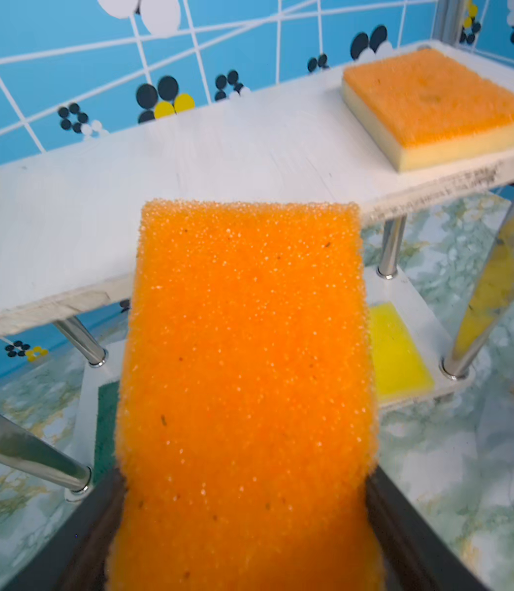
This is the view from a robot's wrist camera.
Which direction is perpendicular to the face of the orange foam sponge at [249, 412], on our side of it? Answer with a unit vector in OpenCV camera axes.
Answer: (0.05, -0.28, -0.96)
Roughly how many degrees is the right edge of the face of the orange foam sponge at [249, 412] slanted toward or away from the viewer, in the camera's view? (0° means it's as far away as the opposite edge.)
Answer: away by 2°
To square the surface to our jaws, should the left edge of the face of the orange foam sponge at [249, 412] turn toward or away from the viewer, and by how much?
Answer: 0°
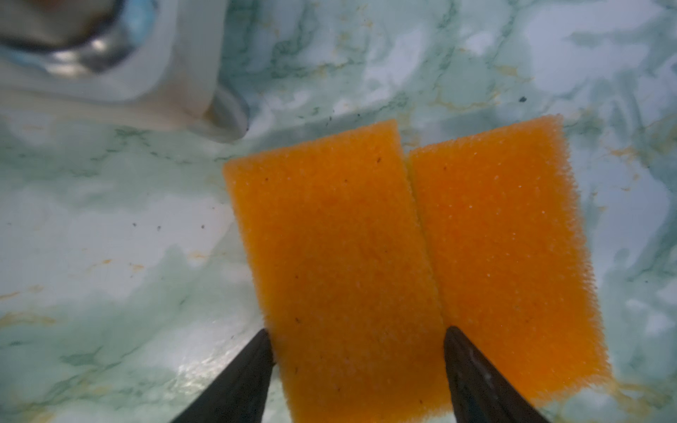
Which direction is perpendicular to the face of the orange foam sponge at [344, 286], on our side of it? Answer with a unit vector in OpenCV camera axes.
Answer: (-0.02, 0.04, -1.00)
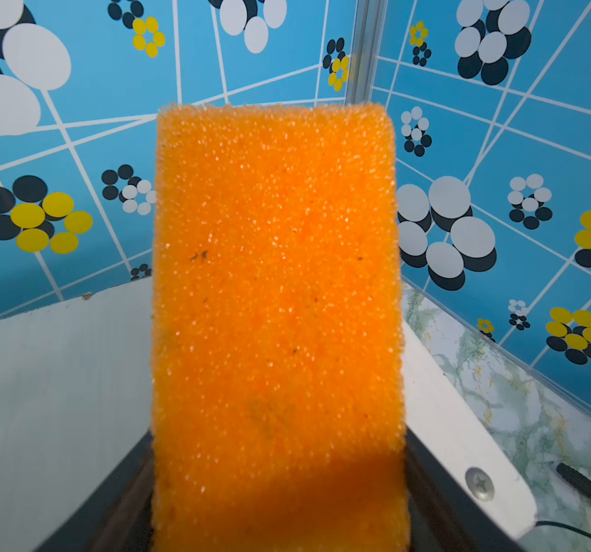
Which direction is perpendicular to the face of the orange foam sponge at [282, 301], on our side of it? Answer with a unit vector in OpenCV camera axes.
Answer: (0.04, -0.01, -1.00)
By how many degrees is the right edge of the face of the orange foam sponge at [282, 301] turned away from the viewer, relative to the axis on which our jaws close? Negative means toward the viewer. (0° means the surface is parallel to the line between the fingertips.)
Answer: -2
